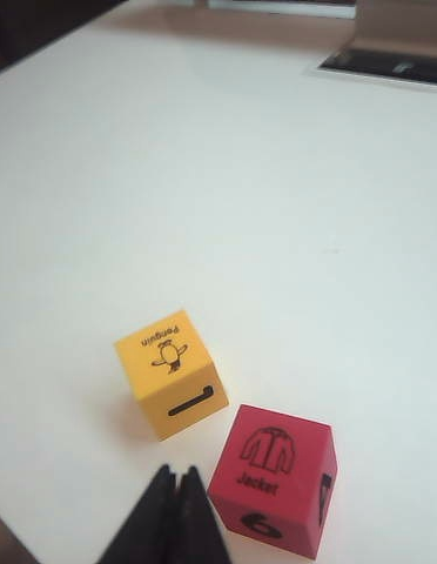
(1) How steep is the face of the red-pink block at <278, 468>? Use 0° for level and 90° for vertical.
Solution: 1°
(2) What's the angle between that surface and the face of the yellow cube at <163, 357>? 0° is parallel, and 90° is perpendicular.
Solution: 0°
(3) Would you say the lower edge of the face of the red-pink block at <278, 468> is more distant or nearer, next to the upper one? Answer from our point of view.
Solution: Nearer
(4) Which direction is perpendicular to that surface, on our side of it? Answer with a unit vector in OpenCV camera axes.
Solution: [-0.21, -0.69, -0.70]
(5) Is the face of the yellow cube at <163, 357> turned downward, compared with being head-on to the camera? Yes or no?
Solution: No
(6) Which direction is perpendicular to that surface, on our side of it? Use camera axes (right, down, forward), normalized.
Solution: [-0.21, -0.68, -0.70]
